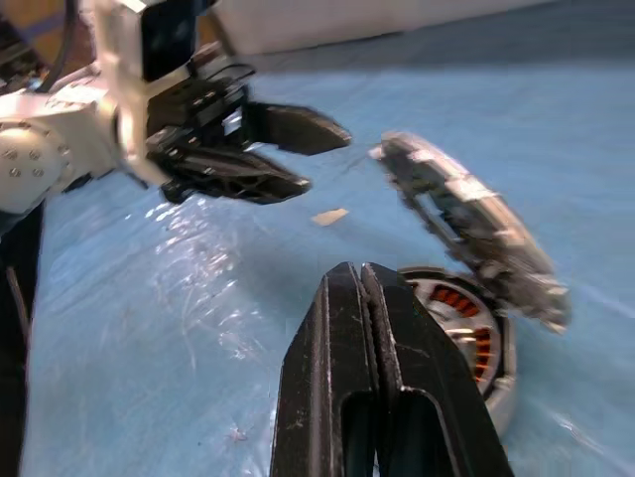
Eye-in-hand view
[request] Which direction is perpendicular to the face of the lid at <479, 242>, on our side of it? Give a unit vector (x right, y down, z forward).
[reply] [-0.79, 0.61, -0.07]
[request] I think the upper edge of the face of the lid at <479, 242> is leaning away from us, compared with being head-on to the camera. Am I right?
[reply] No.
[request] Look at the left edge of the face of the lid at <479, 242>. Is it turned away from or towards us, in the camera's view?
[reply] Away.
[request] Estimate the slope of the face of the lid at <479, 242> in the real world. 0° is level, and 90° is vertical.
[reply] 82°.
